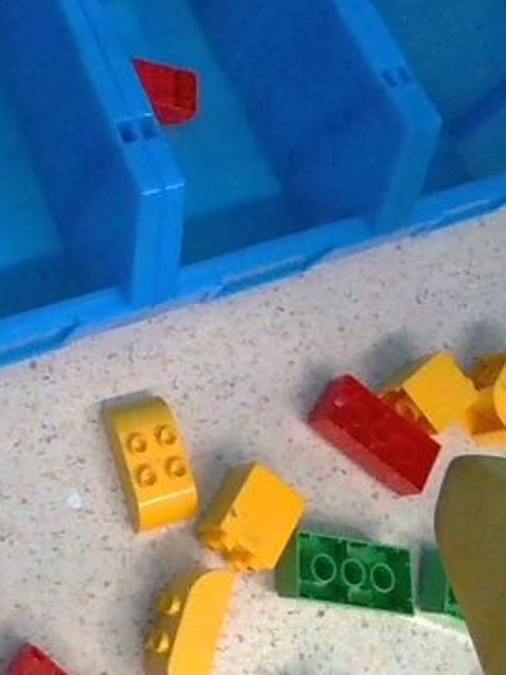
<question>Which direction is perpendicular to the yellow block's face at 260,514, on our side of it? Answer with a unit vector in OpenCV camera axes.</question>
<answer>x=0.42, y=-0.28, z=-0.87</answer>
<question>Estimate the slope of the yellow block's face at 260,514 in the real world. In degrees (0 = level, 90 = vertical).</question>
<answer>1°</answer>
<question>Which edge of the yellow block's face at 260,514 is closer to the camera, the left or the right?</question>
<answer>Left</answer>
